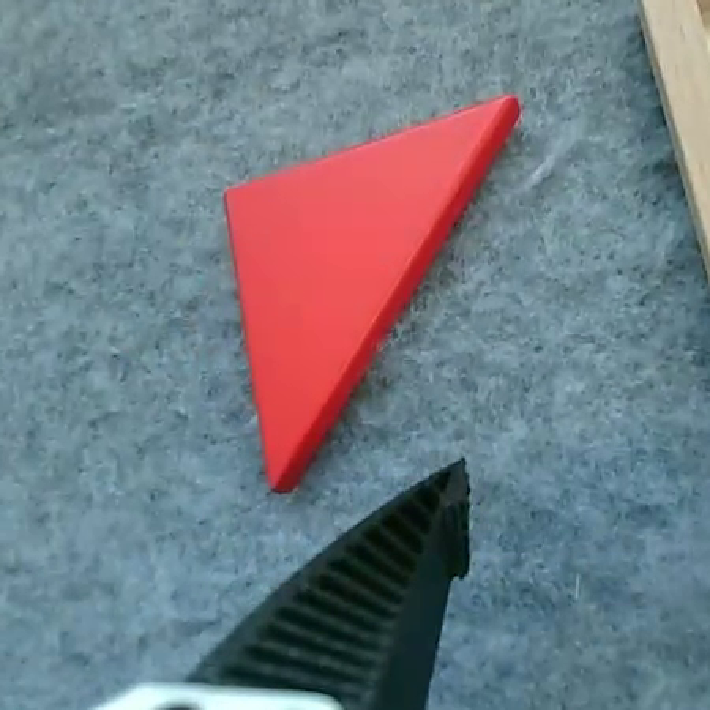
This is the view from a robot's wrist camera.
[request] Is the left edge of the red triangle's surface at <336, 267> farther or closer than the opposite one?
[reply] Farther.
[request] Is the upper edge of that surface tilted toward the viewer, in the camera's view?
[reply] No.
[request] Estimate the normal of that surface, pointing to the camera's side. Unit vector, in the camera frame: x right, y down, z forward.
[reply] x=-0.39, y=-0.19, z=-0.90
